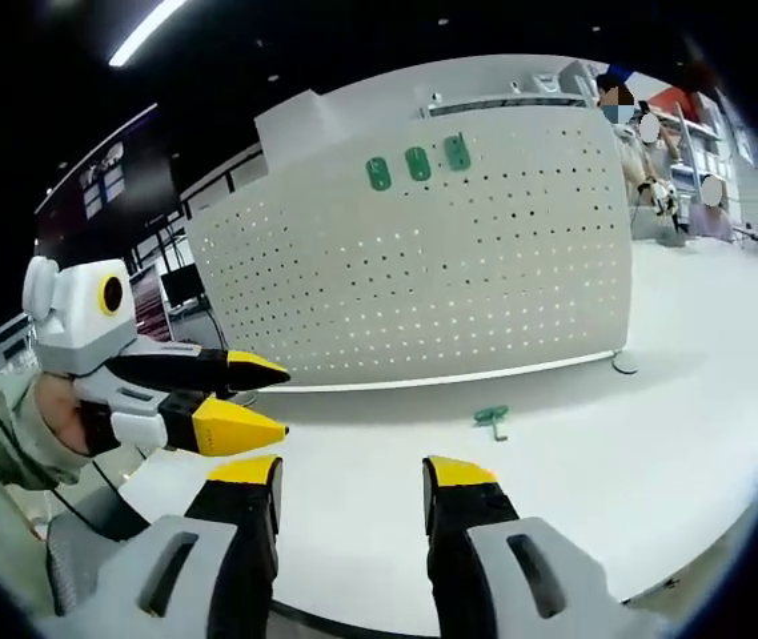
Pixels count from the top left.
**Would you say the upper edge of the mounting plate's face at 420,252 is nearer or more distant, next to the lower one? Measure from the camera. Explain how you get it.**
Normal (right, down, forward): [-0.21, 0.40, -0.89]
Result: nearer

